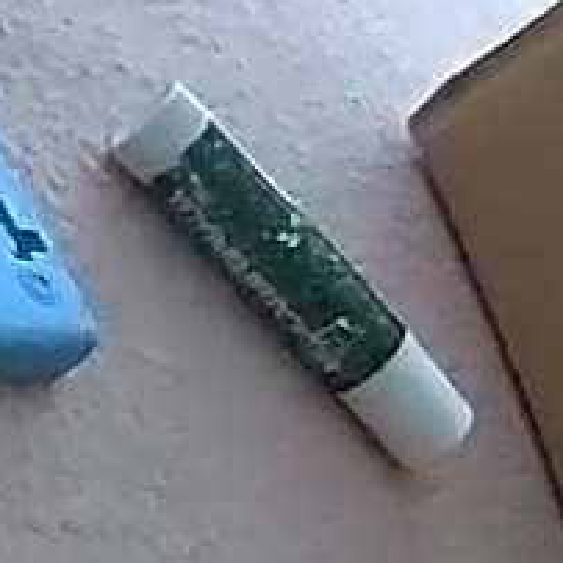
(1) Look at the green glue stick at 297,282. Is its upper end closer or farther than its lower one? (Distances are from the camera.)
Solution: closer
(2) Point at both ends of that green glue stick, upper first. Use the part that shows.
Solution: 141,115 and 445,456
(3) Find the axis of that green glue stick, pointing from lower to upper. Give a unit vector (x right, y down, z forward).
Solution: x=-0.65, y=-0.72, z=-0.24
